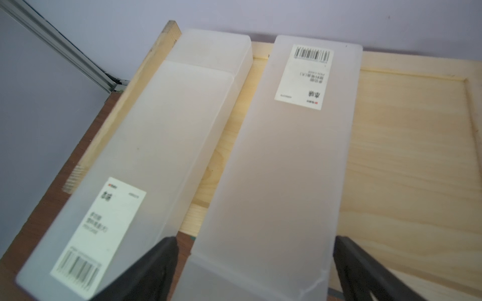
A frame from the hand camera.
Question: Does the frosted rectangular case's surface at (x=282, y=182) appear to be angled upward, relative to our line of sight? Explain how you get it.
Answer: Normal (right, down, forward): x=-0.14, y=-0.43, z=-0.89
Result: yes

